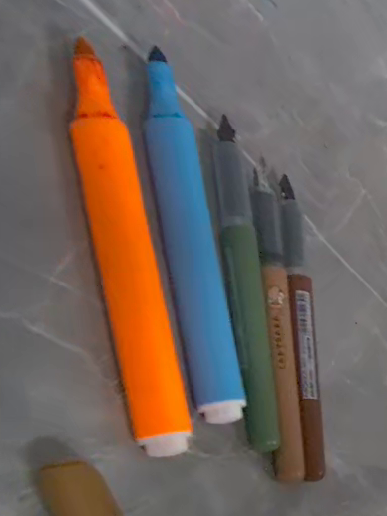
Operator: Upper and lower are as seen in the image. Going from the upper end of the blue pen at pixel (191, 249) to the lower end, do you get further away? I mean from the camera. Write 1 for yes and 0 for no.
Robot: 0
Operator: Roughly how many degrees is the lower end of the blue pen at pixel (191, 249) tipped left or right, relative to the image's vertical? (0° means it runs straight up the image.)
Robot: 10° right
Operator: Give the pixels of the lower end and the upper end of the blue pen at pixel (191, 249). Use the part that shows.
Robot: (223, 424) and (153, 47)
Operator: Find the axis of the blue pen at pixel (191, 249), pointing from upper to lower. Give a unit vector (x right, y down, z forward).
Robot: x=0.10, y=0.94, z=-0.31
